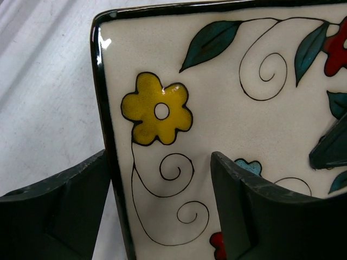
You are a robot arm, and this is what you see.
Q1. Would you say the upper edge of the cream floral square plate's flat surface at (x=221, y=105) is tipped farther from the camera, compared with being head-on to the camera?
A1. Nope

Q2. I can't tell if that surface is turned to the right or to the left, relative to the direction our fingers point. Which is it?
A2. To the right

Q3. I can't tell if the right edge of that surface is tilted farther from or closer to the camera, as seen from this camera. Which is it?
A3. Farther from the camera

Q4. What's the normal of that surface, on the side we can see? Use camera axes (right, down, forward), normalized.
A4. (0.21, 0.25, -0.94)

